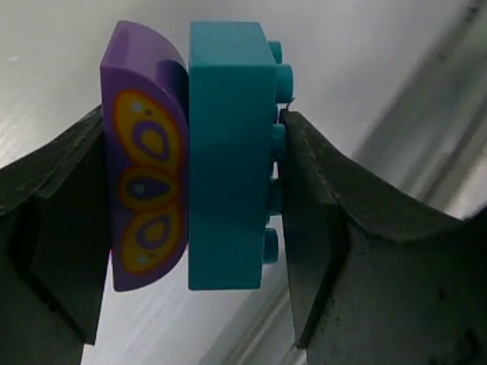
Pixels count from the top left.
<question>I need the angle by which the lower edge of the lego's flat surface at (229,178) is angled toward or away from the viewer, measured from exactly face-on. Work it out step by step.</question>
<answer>Normal (right, down, forward): x=0.07, y=0.53, z=-0.84
Result: Away by 32 degrees.</answer>
